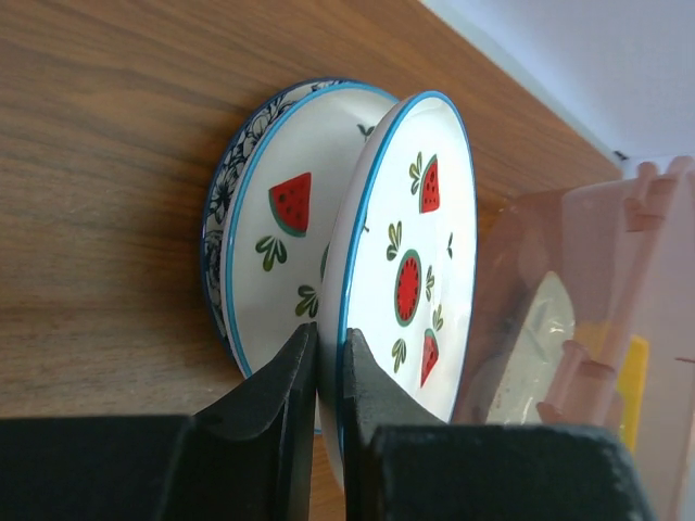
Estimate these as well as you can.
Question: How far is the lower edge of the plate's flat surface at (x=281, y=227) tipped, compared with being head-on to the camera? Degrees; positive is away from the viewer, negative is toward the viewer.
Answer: 4

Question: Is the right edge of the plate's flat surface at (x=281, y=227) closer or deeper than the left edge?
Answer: Deeper.

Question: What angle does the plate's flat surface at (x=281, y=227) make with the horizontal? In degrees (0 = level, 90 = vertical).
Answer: 6 degrees.

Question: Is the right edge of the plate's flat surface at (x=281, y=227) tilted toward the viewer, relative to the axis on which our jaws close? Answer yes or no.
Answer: No.

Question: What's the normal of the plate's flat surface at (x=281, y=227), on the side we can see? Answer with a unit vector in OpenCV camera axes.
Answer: [0.74, 0.10, -0.67]

